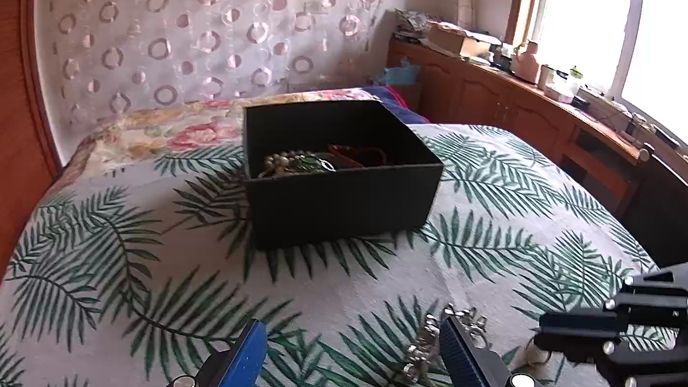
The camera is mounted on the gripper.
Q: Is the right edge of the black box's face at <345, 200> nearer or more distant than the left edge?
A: More distant
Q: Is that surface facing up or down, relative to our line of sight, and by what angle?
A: 39° down
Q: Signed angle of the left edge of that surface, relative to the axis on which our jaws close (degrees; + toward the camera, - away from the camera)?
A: 17
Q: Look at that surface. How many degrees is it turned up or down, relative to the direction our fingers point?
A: 33° down
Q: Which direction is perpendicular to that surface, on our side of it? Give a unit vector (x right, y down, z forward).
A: [0.28, 0.59, -0.76]
